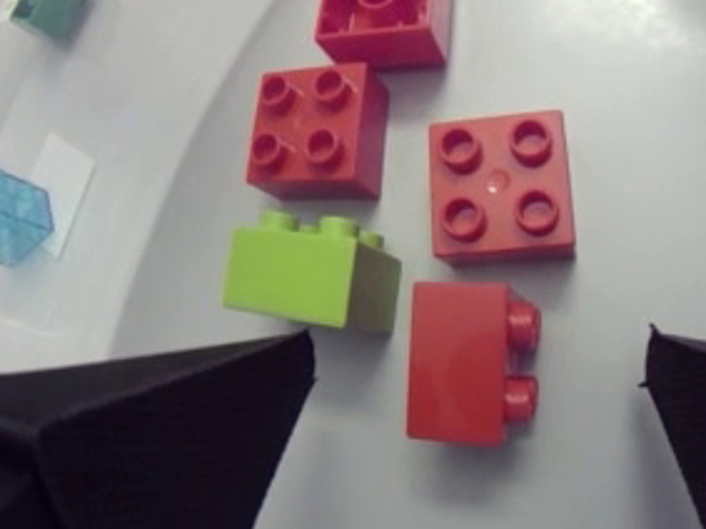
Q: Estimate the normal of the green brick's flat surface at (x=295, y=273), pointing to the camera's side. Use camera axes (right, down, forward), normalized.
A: [-0.36, -0.15, -0.92]
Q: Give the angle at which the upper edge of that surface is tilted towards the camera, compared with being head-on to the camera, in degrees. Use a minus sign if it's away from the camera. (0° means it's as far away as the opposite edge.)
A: -9
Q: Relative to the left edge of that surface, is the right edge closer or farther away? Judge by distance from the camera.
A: Closer
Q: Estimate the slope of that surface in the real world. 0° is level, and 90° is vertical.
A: 2 degrees
